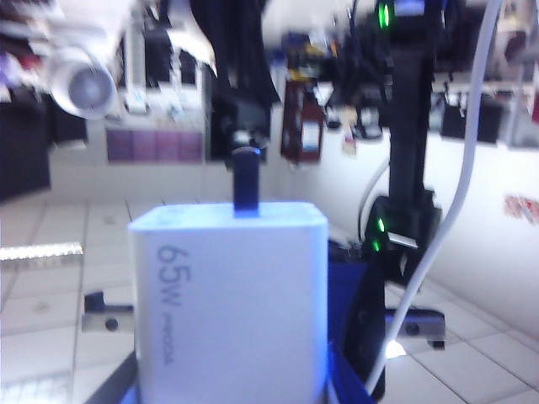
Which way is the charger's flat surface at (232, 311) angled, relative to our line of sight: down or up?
Down.

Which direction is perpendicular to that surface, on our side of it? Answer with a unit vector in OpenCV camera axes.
x=0.12, y=0.10, z=-0.99

